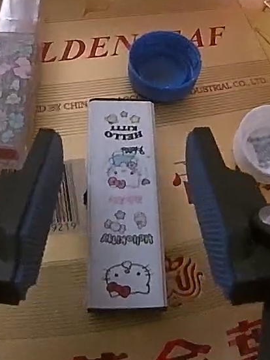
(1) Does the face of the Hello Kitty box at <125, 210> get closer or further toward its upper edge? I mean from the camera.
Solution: further
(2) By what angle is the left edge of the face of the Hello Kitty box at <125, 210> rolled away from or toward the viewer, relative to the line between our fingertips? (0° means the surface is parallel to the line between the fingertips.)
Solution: toward by 4°
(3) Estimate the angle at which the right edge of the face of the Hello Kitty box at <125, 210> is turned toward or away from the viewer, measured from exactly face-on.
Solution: away by 4°
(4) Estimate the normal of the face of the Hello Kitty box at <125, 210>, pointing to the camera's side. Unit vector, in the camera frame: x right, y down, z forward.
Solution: x=0.09, y=-0.33, z=-0.94
